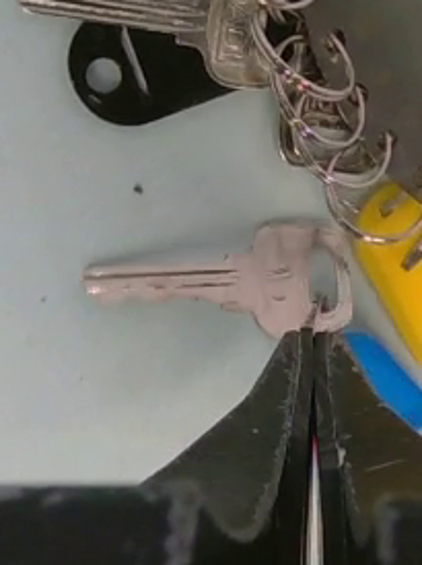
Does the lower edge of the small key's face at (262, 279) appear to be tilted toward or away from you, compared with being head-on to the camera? away
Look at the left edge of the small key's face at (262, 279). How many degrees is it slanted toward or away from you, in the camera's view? 8° toward
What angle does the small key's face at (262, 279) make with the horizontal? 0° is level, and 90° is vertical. 11°
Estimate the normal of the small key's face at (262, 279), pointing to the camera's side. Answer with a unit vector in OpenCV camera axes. (0.08, 0.20, -0.98)
